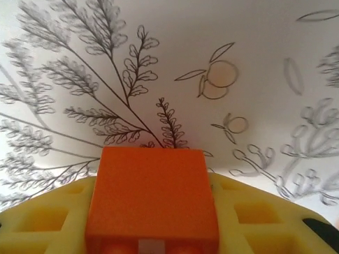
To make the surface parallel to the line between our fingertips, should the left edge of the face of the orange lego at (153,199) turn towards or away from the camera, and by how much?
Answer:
Turn it away from the camera by 1 degree.
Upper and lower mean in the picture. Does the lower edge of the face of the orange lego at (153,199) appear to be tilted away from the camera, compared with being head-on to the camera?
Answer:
No.
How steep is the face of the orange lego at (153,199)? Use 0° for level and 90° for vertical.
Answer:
79 degrees.
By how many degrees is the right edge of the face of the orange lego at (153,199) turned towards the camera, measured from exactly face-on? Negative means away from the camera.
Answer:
-2
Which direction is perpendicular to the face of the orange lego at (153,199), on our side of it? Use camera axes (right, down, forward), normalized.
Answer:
[0.06, -0.66, -0.75]
